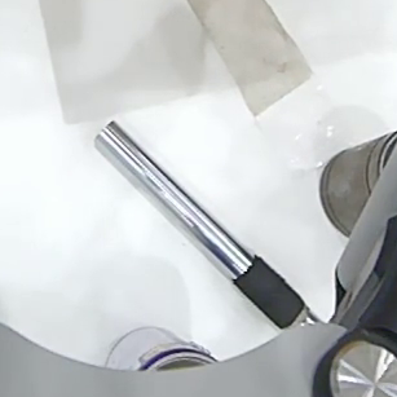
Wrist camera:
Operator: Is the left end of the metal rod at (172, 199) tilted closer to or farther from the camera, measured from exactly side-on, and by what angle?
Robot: 4° closer.
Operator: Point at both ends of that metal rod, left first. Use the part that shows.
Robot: (100, 131) and (248, 271)
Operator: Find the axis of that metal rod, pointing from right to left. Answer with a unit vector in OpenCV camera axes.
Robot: [-0.75, -0.66, -0.10]
